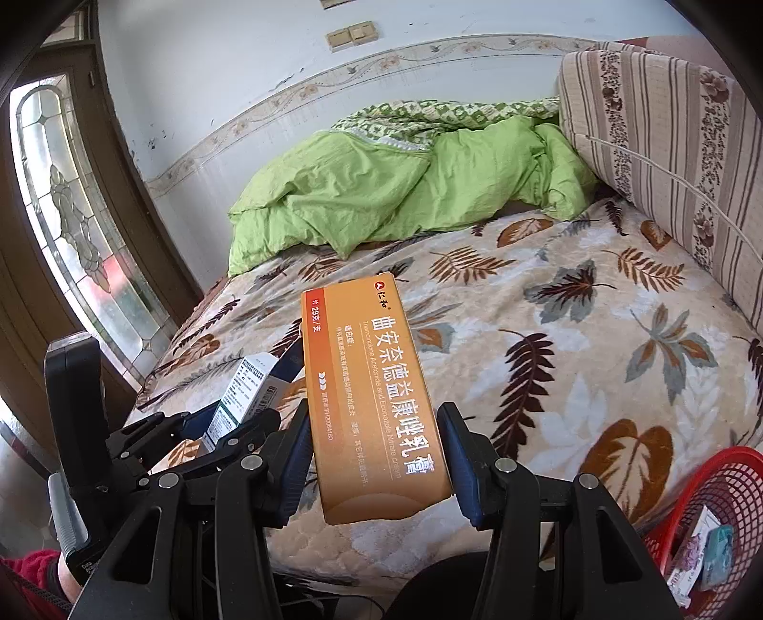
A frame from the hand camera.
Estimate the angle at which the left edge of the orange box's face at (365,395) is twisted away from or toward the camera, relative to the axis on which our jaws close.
3 degrees away
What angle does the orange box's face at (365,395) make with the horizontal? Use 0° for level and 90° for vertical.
25 degrees
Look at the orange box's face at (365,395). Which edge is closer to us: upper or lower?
lower
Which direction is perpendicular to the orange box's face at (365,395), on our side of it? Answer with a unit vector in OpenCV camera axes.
x=-0.04, y=-0.59, z=-0.81
